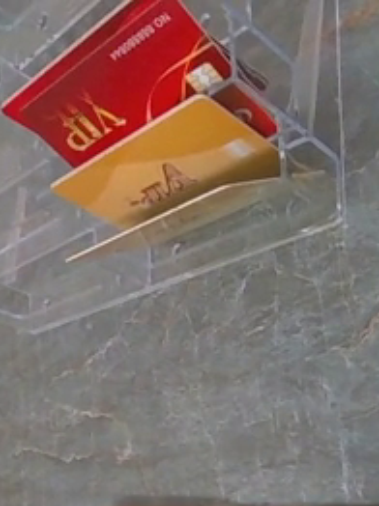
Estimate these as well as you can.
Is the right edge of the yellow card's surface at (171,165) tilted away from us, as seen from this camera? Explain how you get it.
Normal (right, down, forward): (-0.14, 0.85, -0.51)
Result: No
